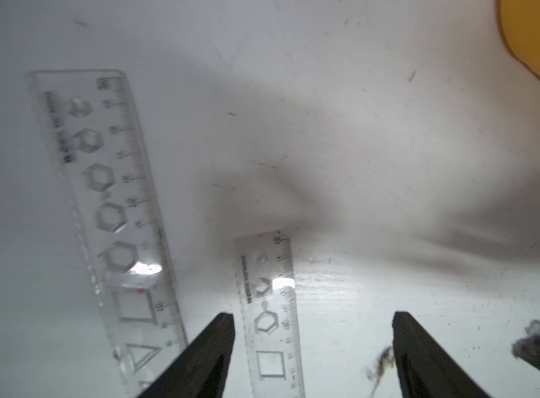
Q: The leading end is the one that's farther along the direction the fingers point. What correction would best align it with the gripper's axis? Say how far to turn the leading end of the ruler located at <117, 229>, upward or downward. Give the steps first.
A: Ends: upper <79, 65>; lower <154, 384>
Axis, lower to upper (right, down, forward): x=-0.13, y=-0.98, z=-0.17
Fingers: x=0.17, y=-0.47, z=0.87
Result: turn it downward by 73 deg
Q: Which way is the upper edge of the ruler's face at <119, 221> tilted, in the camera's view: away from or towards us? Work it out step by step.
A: Normal (right, down, forward): x=0.12, y=0.15, z=-0.98
Result: towards us
